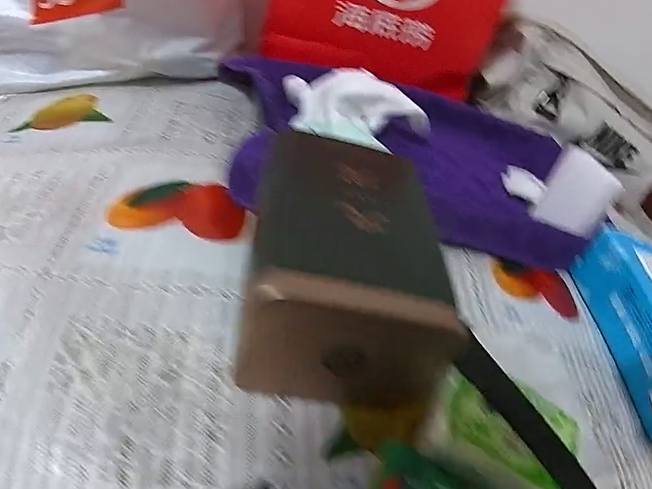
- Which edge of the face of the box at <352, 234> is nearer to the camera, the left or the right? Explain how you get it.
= Normal (right, down, forward): x=0.25, y=-0.73, z=-0.63
Result: Left.
